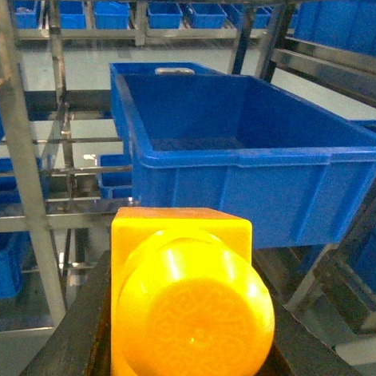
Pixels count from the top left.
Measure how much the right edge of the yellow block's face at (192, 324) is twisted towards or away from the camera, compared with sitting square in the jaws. 0 deg
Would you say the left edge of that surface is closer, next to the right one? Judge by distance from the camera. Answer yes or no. Yes
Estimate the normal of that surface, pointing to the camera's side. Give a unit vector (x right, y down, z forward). [0.15, 0.07, -0.99]
